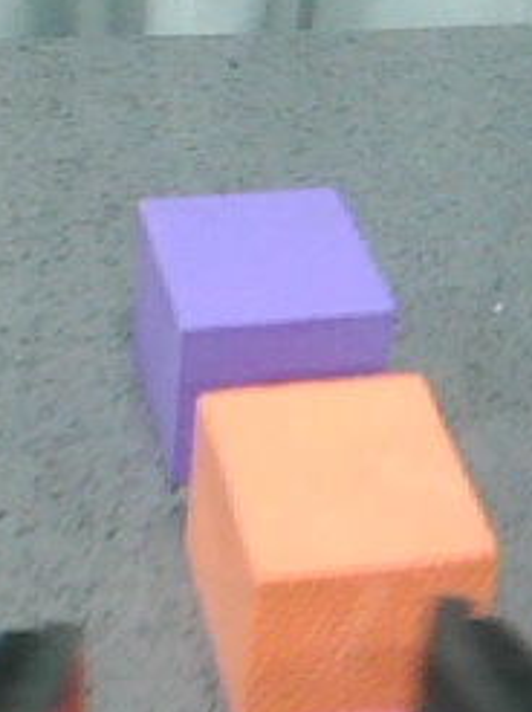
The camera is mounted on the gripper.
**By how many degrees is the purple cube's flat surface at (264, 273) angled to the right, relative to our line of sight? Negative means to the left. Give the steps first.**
Normal (right, down, forward): (0.07, -0.75, -0.65)
Result: 7

